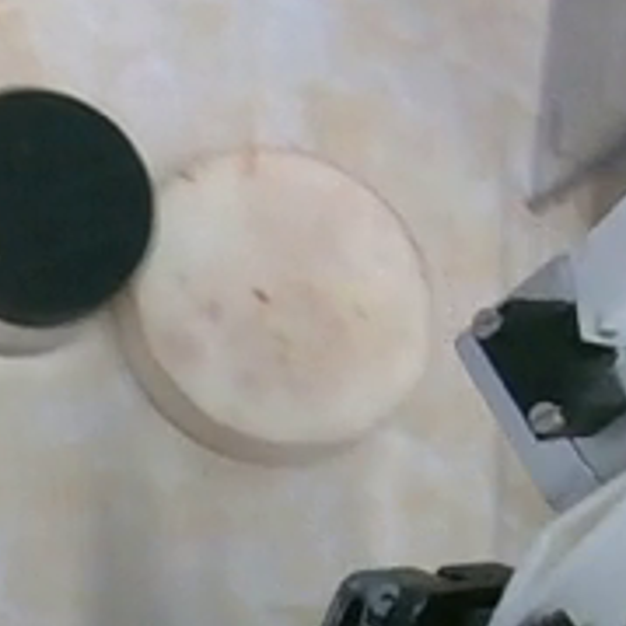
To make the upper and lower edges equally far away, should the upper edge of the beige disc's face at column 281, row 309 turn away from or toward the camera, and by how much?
Turn it toward the camera by 26°.

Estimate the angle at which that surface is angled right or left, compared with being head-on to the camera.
Right by 31°.

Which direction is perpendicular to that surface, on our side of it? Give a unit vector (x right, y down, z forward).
x=0.49, y=-0.39, z=-0.78

